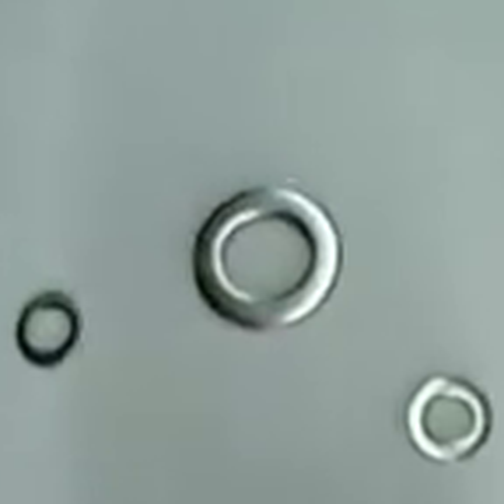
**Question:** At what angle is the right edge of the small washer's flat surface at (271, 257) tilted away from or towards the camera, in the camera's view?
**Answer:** 6 degrees towards the camera

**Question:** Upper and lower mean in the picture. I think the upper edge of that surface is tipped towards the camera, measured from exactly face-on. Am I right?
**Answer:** no

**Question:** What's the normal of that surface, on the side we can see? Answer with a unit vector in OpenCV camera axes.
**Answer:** (-0.12, -0.38, -0.92)

